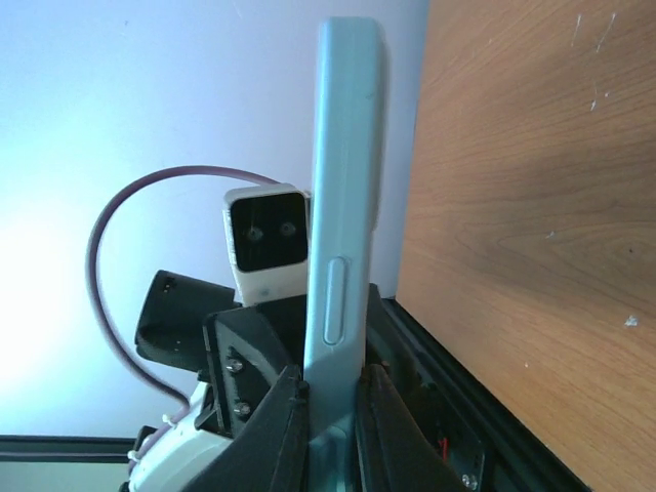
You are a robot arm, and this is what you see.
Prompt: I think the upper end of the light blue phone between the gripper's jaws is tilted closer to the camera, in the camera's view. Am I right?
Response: Yes

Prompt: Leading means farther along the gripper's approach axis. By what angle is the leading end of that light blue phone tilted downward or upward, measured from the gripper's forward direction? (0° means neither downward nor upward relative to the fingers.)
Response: Up by 71°

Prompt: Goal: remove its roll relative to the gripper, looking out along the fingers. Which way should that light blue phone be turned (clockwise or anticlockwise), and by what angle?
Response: Turn it anticlockwise by 3°

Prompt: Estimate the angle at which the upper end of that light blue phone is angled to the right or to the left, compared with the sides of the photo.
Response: Right by 3°

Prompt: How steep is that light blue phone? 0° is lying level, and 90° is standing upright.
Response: 3°

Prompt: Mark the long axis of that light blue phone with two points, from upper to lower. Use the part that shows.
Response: (x=352, y=17) and (x=329, y=491)

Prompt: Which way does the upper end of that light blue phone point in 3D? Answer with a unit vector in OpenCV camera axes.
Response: x=0.04, y=-0.99, z=-0.15

